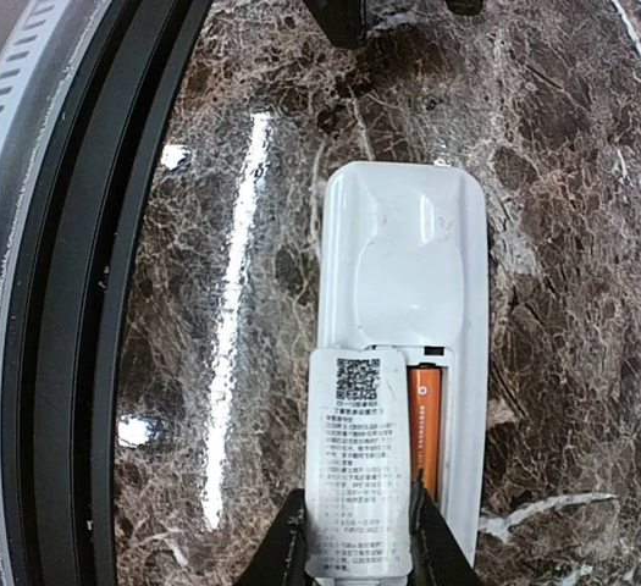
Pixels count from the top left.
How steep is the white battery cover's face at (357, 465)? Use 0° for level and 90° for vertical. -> 23 degrees
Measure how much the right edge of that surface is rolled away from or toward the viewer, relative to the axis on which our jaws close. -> 3 degrees away
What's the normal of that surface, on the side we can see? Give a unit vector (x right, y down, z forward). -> [-0.03, -0.51, -0.86]
